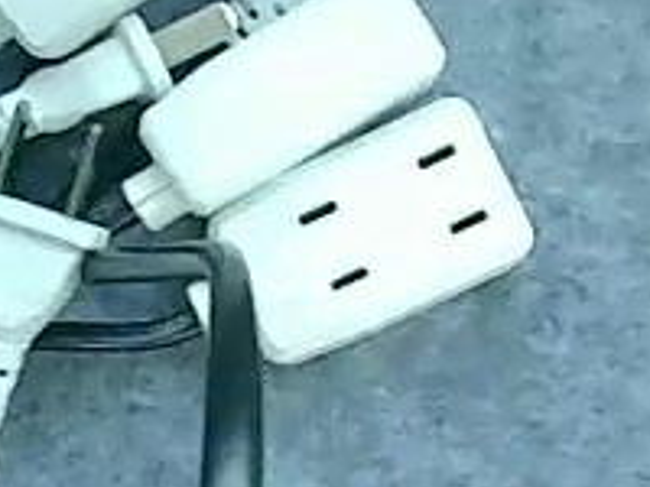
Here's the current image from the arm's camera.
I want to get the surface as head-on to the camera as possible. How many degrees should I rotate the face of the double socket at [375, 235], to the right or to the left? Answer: 0°
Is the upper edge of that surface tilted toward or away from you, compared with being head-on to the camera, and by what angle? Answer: 4° away from me
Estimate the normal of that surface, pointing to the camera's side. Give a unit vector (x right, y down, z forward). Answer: (-0.04, -0.06, -1.00)
